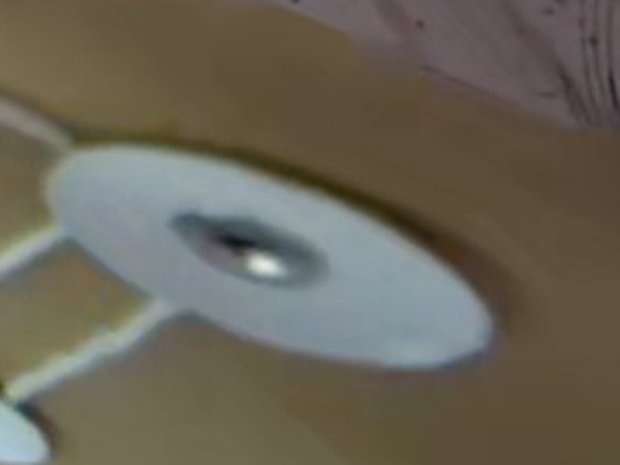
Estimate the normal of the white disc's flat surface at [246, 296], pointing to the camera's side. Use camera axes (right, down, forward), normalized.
(-0.04, 0.92, -0.39)
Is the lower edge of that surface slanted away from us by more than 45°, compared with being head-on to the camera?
yes
